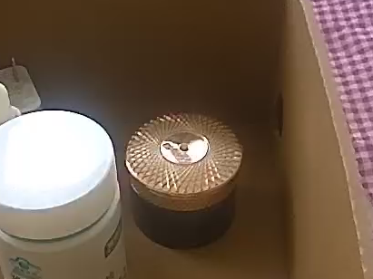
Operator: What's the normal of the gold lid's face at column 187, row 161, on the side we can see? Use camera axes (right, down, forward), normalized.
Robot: [-0.04, -0.68, -0.74]
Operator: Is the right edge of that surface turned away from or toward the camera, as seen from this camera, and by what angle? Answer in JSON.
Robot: {"direction": "toward", "degrees": 3}
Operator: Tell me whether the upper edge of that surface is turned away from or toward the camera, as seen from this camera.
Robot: Away.
